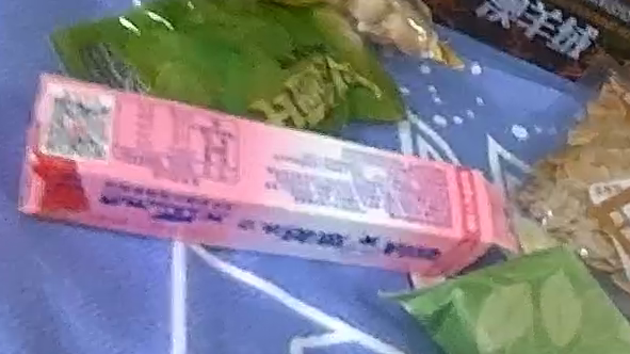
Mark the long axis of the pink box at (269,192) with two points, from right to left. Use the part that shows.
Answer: (515,238) and (27,143)
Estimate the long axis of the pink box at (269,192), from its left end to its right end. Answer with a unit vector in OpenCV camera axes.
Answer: (0.91, 0.19, 0.38)
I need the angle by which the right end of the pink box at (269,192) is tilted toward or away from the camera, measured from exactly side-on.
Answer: Away by 21 degrees.
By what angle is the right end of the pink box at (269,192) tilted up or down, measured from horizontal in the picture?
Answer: Down by 11 degrees.
